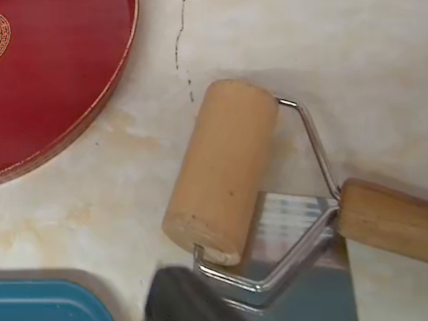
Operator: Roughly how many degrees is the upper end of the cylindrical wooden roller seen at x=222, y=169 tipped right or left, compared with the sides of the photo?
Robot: right by 14 degrees
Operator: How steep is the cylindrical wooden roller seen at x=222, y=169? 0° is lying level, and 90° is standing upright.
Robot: 1 degree
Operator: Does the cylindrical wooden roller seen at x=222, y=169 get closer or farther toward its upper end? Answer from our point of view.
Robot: farther
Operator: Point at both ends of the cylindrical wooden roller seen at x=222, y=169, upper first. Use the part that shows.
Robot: x=244, y=82 and x=201, y=258
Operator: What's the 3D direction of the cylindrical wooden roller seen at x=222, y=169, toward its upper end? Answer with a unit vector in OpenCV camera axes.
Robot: [0.25, -0.87, 0.43]
